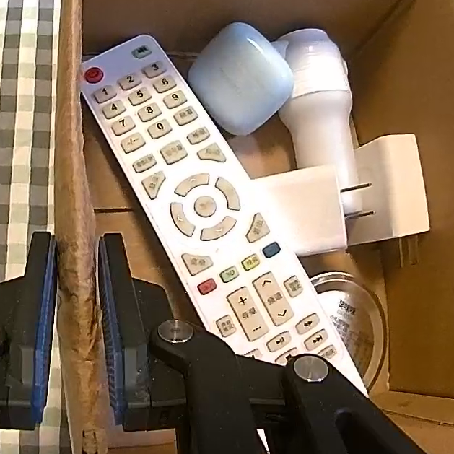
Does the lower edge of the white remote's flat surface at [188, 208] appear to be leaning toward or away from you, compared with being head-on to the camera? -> Toward me
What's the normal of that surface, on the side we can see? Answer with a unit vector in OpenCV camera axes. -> (0.13, -0.27, -0.95)
